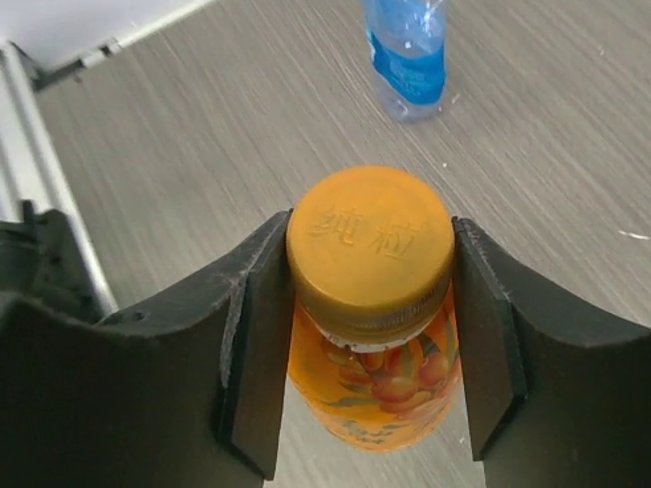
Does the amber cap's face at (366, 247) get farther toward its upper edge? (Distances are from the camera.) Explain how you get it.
Normal (right, down, forward): x=-0.09, y=-0.47, z=-0.88
Result: yep
